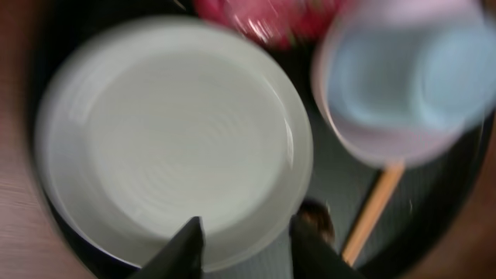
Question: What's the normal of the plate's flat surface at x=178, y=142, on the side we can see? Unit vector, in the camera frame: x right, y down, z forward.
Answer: x=0.17, y=0.25, z=-0.95

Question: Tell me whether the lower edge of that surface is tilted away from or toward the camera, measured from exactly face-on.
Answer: away

